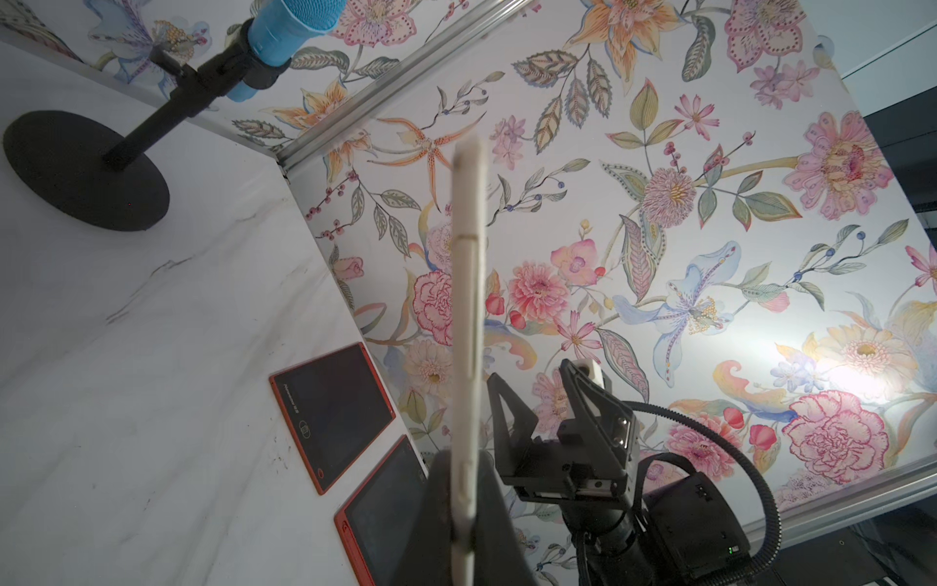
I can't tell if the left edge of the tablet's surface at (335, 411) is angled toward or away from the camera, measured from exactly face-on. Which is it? Toward
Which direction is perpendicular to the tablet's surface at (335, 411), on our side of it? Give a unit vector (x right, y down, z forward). x=0.87, y=-0.46, z=-0.17
